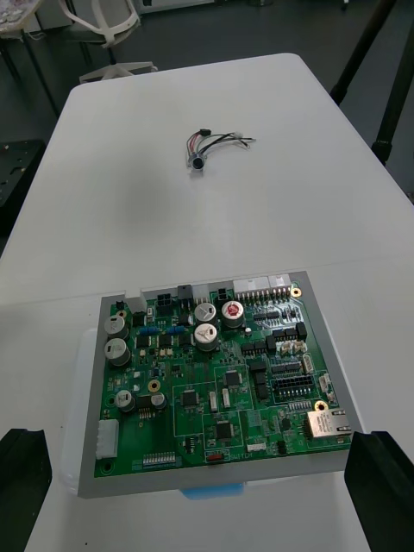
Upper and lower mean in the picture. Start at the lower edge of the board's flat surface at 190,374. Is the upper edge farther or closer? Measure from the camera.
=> farther
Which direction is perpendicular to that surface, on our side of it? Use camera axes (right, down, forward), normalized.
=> x=-0.10, y=-0.61, z=-0.79
